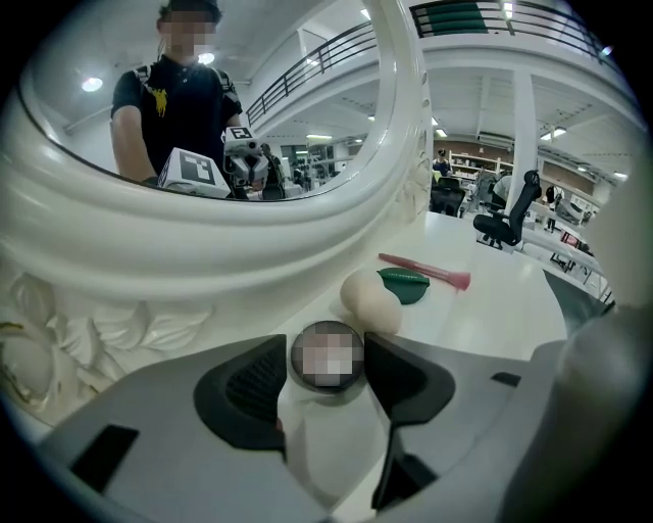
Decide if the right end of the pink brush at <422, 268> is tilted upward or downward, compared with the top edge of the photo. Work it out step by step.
Ends: right <469, 284>; left <378, 255>
Result: Down.
